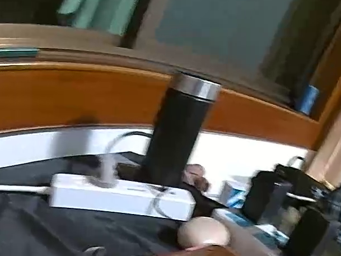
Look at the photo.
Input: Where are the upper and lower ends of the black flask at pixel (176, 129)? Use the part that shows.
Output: (197, 75) and (157, 185)
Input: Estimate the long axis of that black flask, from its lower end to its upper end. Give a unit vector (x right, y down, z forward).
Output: (0.30, -0.94, -0.16)
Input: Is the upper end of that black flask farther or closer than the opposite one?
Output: Closer
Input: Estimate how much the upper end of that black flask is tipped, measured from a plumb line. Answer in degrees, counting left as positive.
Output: -1
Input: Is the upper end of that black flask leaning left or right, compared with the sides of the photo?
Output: Right
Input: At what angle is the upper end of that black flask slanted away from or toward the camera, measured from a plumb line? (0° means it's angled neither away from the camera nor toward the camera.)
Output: Away by 3°
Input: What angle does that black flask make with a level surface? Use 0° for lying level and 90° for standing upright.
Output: 87°
